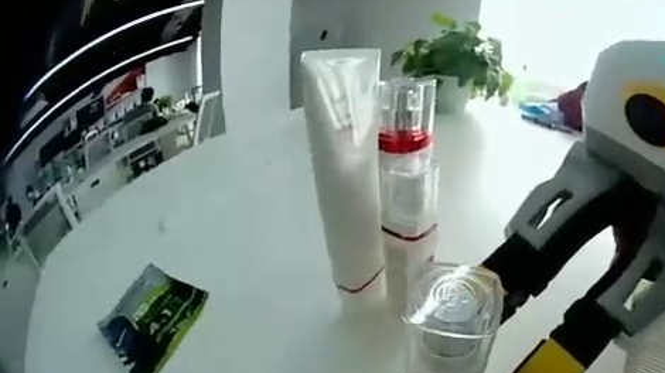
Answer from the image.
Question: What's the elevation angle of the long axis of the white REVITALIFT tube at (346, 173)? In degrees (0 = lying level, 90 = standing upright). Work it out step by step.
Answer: Ends: upper (341, 46); lower (365, 300)
Axis, lower to upper (right, down, forward): (-0.15, -0.94, -0.31)
Up: (-0.12, -0.91, -0.40)
Result: 84°

